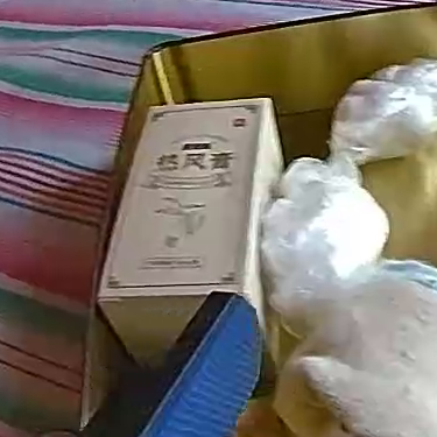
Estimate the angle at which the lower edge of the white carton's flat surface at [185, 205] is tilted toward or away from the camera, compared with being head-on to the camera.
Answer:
toward the camera by 44 deg
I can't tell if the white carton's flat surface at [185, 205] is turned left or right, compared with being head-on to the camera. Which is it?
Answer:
left
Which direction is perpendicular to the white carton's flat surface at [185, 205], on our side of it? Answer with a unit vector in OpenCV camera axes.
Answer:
(-0.21, -0.67, -0.71)
